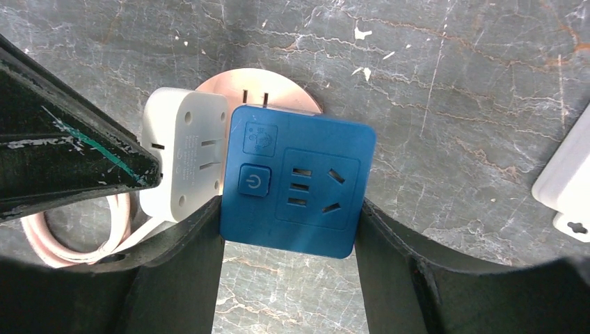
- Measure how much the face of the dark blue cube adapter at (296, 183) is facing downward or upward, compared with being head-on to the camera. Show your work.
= Normal (right, down, forward): x=-0.03, y=0.15, z=-0.99
Result: 12° downward
